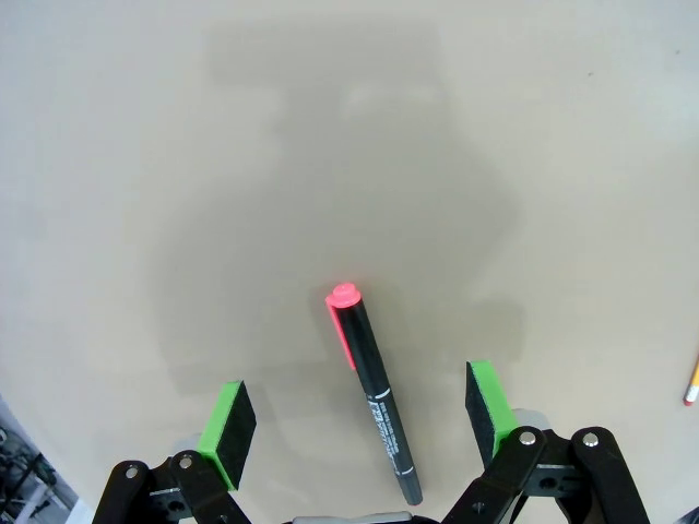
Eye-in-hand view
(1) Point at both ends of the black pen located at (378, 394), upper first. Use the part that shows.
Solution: (339, 285) and (417, 504)
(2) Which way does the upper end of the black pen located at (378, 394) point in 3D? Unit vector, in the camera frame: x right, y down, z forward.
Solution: (-0.30, -0.90, -0.33)
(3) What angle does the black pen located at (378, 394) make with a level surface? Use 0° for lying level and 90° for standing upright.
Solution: 0°.
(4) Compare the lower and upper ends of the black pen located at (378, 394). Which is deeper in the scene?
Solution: Lower.
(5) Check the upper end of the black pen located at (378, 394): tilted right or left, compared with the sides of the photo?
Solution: Left.
